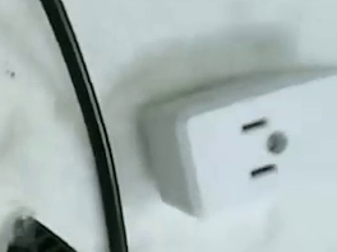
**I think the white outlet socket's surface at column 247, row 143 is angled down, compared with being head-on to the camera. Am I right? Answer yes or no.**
yes

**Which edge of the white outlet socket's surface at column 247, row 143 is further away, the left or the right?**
right

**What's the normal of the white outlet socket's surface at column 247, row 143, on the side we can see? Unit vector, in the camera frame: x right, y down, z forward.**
x=0.47, y=0.11, z=-0.88

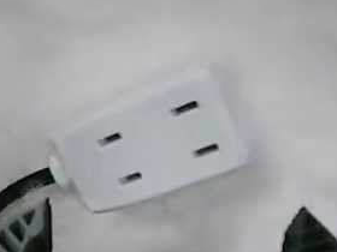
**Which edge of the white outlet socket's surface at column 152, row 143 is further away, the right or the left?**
left

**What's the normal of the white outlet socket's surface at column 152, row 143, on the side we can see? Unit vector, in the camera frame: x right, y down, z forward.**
x=-0.22, y=0.31, z=-0.93

